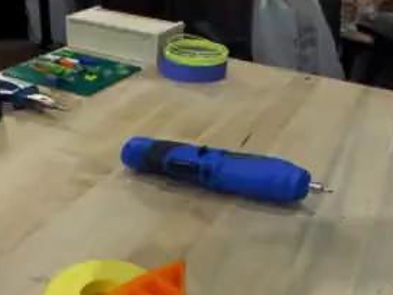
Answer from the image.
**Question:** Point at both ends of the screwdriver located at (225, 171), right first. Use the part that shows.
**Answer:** (329, 193) and (122, 149)

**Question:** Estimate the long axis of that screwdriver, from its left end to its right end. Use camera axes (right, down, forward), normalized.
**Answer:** (0.95, 0.19, -0.26)

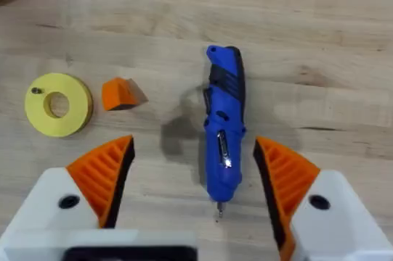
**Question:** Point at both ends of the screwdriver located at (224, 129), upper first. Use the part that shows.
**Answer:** (229, 45) and (219, 213)

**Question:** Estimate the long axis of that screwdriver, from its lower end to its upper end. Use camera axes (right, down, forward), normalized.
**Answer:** (0.06, -1.00, -0.06)

